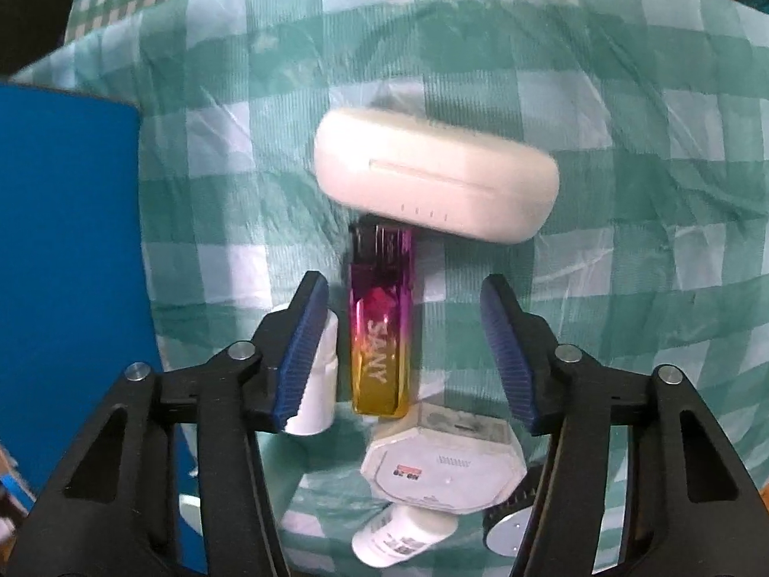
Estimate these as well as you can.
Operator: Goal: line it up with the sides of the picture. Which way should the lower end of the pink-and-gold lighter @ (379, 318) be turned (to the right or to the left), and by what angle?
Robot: 0°
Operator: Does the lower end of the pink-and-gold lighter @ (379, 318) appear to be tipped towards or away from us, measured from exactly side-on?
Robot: Away from us
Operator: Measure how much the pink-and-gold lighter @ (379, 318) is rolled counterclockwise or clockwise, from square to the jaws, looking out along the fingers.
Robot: Clockwise by 1°
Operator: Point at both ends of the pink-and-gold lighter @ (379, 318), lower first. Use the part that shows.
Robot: (379, 419) and (380, 217)
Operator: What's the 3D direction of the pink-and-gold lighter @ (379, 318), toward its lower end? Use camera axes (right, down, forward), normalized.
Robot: x=-0.01, y=0.96, z=0.29
